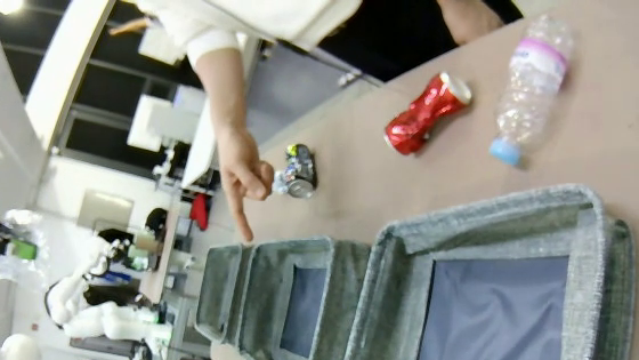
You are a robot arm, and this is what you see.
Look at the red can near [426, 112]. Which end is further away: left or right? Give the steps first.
Ends: left [392, 147]; right [460, 78]
Axis, right to left (right, down, forward): [-0.51, 0.58, 0.64]
Result: The left end.

